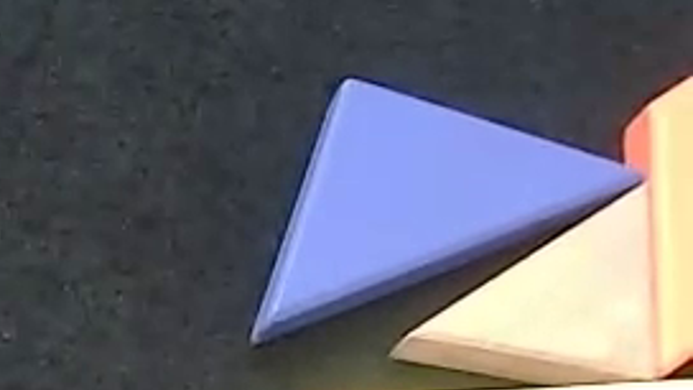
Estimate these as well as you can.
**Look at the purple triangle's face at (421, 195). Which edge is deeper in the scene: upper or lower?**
upper

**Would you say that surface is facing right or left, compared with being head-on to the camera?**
right

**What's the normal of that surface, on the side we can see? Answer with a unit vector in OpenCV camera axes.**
x=0.37, y=-0.47, z=-0.80

